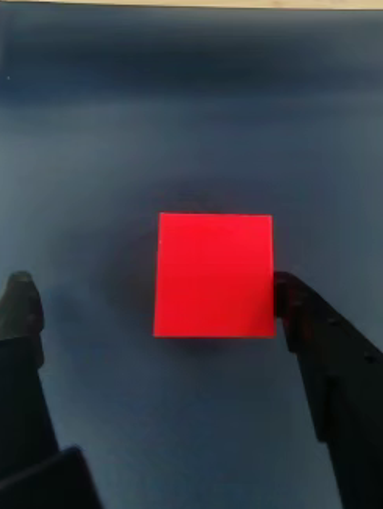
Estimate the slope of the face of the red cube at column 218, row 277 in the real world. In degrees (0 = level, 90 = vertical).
3°

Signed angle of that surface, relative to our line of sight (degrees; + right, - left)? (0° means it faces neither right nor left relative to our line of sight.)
5

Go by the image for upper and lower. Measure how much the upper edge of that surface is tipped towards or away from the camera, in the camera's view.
0°

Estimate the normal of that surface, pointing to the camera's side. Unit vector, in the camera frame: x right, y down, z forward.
x=0.02, y=-0.06, z=-1.00

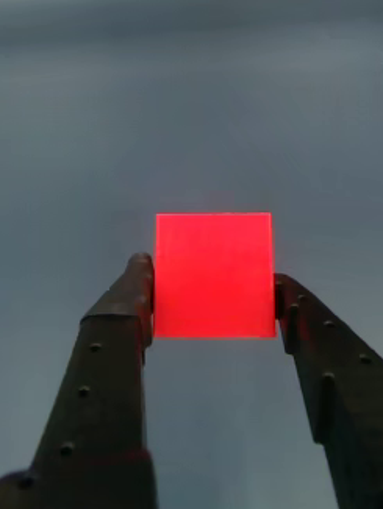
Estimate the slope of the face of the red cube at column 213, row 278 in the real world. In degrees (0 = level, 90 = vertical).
6°

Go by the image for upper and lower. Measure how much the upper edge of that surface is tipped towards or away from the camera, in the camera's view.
6° towards the camera

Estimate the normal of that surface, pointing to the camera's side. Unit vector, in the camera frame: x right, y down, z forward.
x=-0.08, y=0.04, z=-1.00

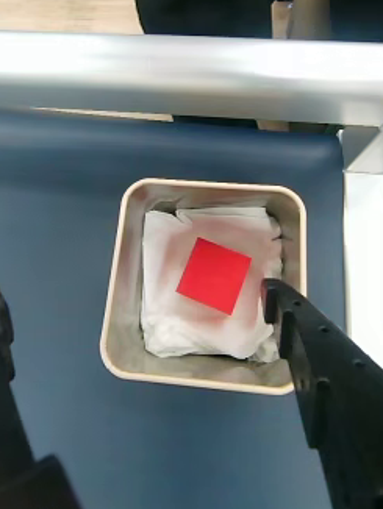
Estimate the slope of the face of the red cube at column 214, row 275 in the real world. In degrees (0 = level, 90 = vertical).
3°

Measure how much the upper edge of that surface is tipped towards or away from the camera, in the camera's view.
5° away from the camera

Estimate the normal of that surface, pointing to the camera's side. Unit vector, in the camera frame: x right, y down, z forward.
x=-0.04, y=-0.13, z=-0.99

